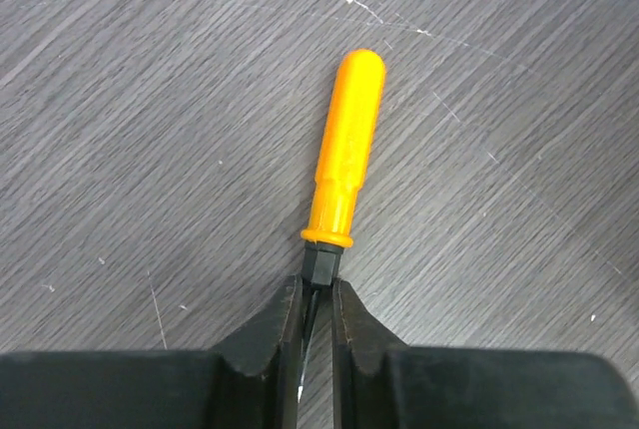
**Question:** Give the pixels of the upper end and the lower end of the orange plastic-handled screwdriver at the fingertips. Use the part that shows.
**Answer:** x=366, y=49 and x=325, y=245

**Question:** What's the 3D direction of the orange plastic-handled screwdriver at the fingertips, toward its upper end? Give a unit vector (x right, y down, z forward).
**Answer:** (0.20, -0.97, 0.10)

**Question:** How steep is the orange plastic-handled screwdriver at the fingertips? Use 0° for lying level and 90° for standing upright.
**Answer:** 1 deg

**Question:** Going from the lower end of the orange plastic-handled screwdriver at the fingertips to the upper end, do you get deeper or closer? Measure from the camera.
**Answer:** deeper

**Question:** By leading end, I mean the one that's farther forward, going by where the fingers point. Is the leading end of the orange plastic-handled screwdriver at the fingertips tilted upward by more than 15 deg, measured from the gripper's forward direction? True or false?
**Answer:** true

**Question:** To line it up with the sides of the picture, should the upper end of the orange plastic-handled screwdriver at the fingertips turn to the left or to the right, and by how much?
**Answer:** turn it left by 12 deg

